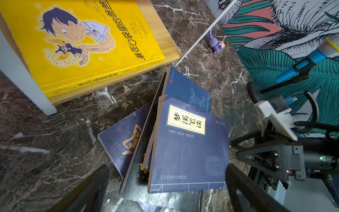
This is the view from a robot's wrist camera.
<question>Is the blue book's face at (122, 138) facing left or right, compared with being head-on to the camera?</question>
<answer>right</answer>
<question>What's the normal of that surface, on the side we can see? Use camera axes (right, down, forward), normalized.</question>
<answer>x=0.63, y=-0.19, z=-0.75</answer>
